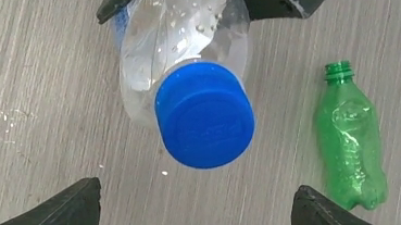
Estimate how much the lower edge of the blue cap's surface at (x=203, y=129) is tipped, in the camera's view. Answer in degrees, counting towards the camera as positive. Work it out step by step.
Normal (right, down, forward): x=0.01, y=0.37, z=-0.93
Result: -24

